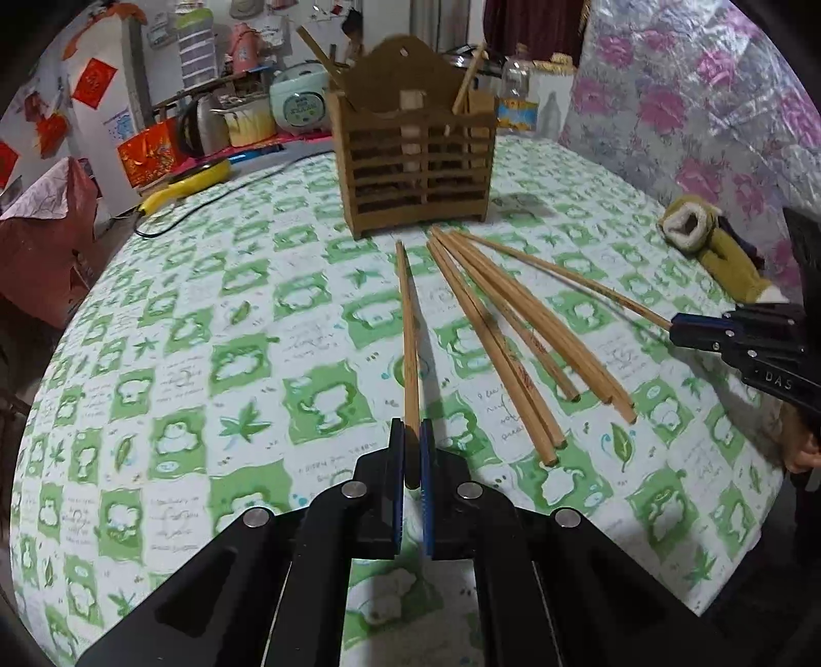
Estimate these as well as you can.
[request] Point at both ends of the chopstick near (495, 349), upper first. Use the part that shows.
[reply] (429, 239) and (554, 462)
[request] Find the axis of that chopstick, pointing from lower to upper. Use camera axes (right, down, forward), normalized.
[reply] (-0.25, -0.69, 0.68)
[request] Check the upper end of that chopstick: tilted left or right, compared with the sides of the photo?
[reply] Left.
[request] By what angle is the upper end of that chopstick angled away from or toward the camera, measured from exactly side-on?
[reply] Away by 41°.
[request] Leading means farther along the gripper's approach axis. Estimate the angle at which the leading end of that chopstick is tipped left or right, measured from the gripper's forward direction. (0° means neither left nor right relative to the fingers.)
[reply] Left by 17°.
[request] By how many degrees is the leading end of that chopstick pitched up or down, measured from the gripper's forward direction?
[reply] Up by 33°.
